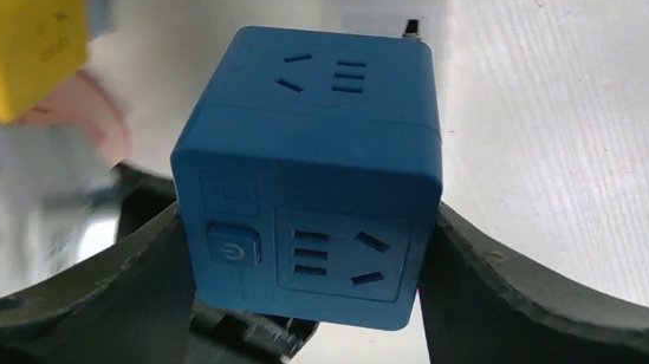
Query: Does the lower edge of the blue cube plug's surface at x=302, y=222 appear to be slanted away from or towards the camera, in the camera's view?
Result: Away from the camera
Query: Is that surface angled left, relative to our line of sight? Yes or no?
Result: Yes
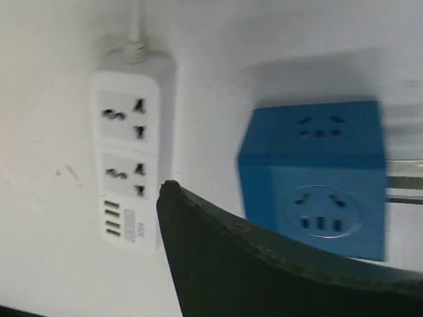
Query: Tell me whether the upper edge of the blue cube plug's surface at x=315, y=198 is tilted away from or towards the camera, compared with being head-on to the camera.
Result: Towards the camera
